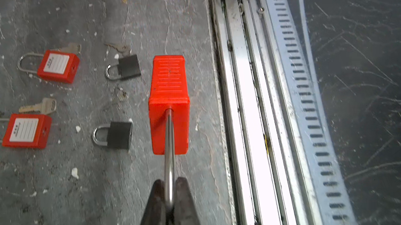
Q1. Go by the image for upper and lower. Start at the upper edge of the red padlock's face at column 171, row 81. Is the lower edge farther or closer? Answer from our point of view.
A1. Closer.

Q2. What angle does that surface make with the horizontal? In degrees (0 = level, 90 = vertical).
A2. 33°.

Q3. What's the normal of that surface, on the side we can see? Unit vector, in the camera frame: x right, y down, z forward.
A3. [0.06, -0.74, -0.67]

